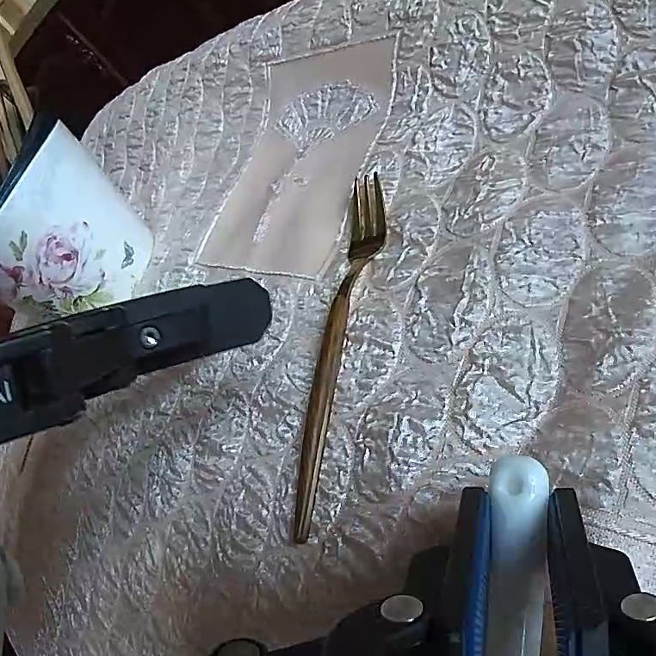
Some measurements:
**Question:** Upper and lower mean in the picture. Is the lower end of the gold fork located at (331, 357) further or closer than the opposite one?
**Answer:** closer

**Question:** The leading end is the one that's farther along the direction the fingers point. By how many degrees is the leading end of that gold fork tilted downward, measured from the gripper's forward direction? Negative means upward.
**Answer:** -52

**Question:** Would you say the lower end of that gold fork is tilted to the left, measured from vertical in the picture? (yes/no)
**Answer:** yes

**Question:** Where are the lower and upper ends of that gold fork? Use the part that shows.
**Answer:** (294, 543) and (383, 174)

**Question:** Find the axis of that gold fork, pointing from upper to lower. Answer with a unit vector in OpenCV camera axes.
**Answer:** [-0.23, 0.88, -0.41]

